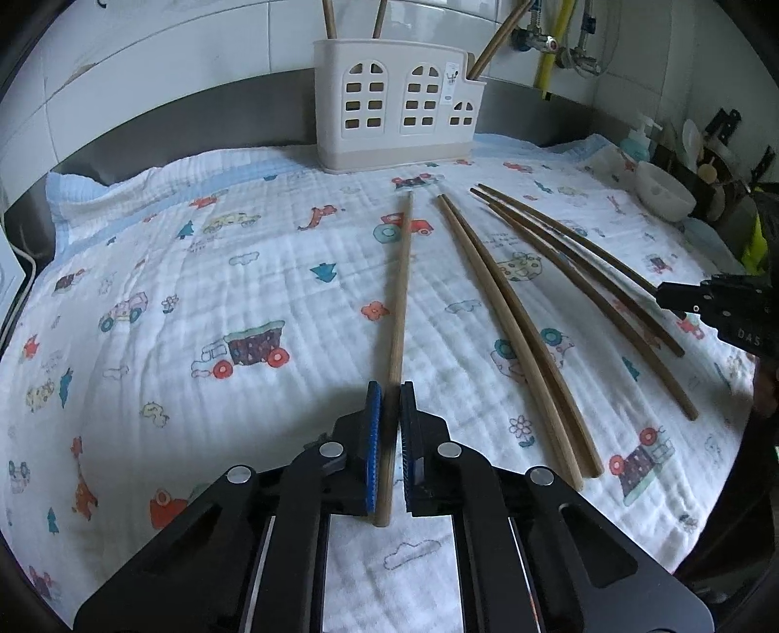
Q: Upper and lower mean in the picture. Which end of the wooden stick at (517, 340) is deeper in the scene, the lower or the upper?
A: The upper end
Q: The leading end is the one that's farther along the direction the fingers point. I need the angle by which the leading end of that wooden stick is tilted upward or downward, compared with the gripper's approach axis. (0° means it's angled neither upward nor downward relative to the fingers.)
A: Upward by 35 degrees
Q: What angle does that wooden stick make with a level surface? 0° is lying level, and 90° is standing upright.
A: 1 degree
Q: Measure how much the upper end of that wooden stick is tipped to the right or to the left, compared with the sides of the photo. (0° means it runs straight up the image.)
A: To the left by 25 degrees
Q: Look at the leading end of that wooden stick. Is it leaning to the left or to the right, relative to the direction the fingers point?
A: To the left
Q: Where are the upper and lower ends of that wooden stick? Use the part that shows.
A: (438, 196) and (576, 491)
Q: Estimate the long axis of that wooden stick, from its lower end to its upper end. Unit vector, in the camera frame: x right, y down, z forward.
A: (-0.17, -0.77, 0.62)
